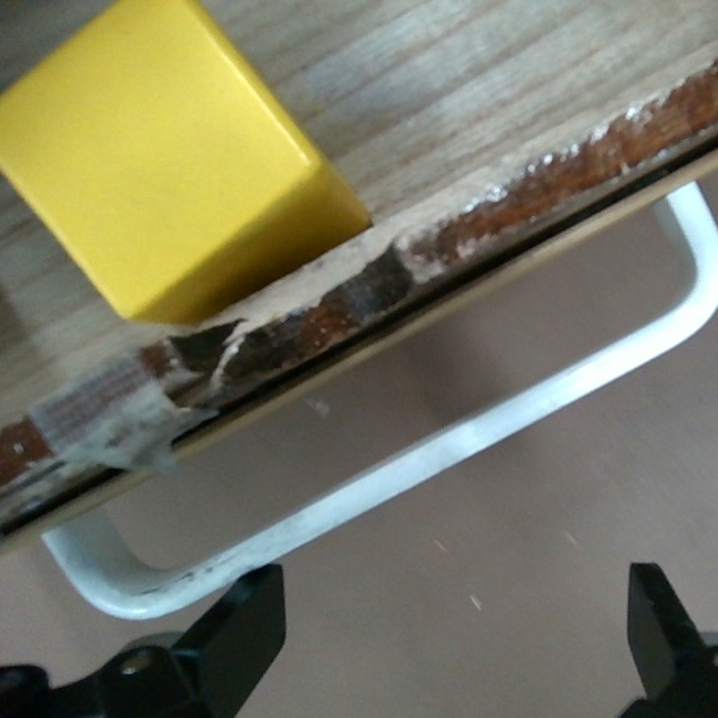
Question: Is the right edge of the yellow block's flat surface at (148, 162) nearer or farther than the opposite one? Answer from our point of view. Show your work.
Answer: Normal (right, down, forward): [-0.26, -0.02, -0.97]
Result: Nearer.

